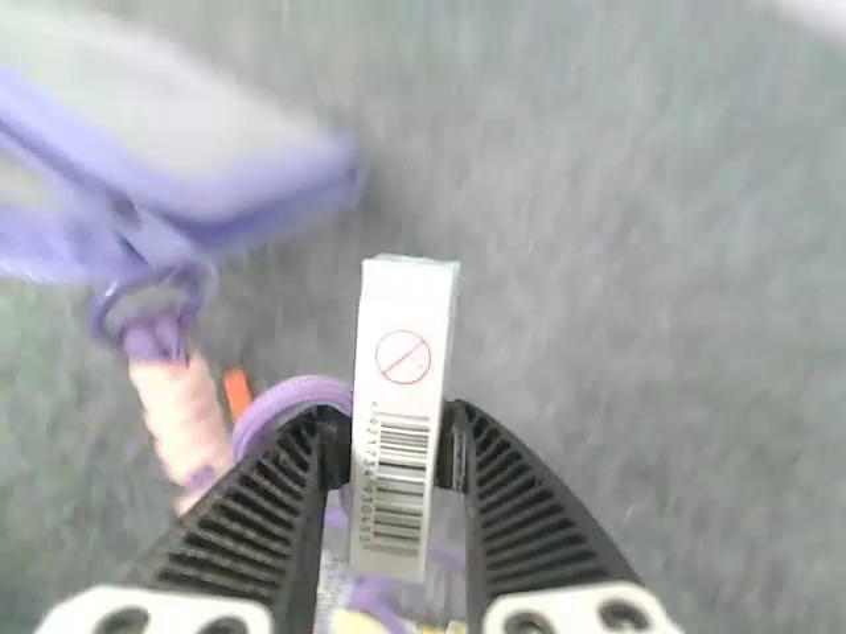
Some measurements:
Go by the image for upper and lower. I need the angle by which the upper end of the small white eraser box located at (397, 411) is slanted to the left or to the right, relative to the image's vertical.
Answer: Right by 5°.
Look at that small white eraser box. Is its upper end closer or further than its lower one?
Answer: Closer.
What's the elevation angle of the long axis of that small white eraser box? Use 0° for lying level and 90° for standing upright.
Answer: 34°.
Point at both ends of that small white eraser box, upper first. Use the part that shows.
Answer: (409, 256) and (383, 581)
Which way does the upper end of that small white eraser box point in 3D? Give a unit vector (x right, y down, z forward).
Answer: (0.09, -0.97, -0.24)
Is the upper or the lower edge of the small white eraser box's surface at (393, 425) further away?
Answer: Lower.
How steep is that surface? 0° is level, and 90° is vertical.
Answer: 35°.
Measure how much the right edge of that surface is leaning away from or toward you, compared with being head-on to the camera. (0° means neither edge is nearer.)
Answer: Toward by 11°.
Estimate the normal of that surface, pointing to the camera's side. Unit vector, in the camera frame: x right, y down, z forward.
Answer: (-0.12, 0.23, -0.96)
